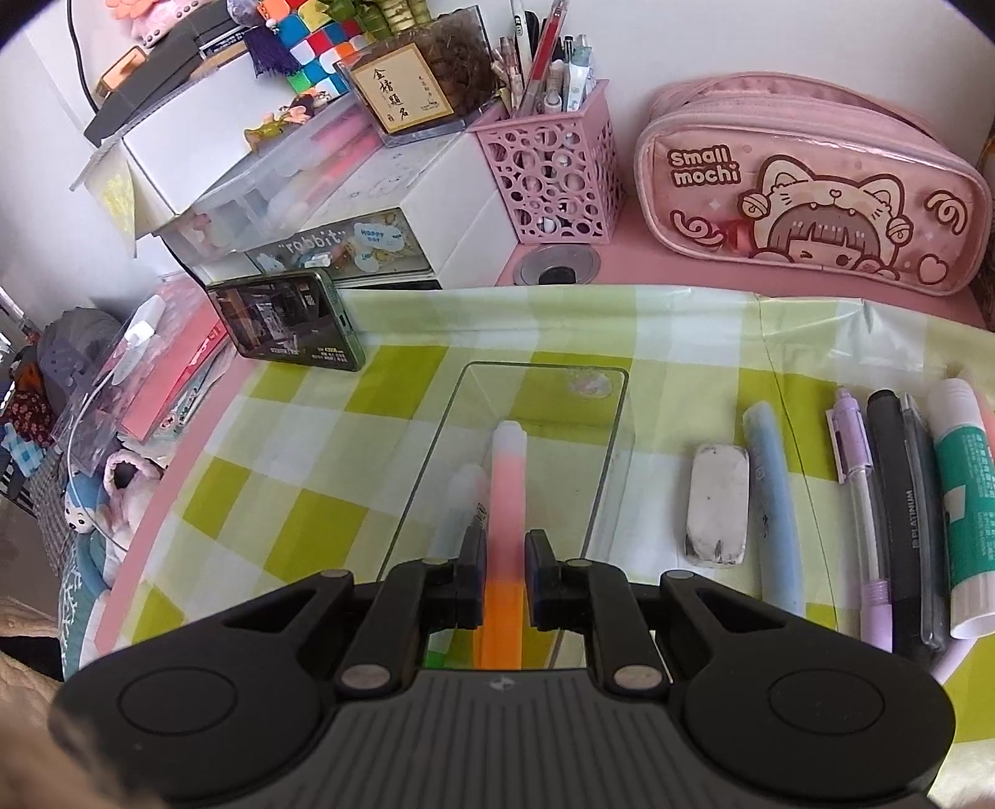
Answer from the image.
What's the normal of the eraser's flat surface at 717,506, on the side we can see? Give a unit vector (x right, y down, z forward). [-0.32, -0.56, -0.76]
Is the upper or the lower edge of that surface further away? Upper
